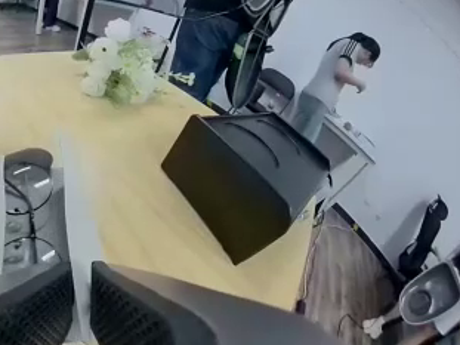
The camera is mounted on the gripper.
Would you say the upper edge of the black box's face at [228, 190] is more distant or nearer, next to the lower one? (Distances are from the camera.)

Nearer.

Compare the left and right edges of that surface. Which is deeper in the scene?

The left edge.

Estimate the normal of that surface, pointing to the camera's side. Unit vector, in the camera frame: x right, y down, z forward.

(-0.44, 0.18, -0.88)

